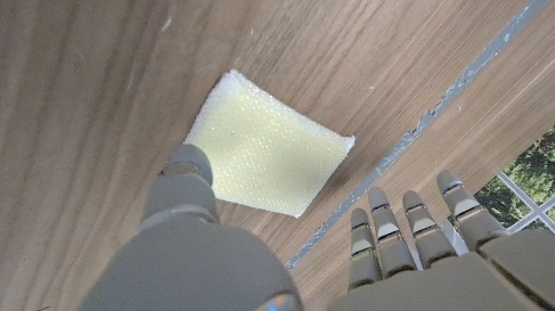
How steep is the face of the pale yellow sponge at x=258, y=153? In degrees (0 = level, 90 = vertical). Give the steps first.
Normal (right, down, forward): [0.23, 0.64, -0.73]
Up: [0.27, 0.62, -0.74]
Result: 2 degrees.

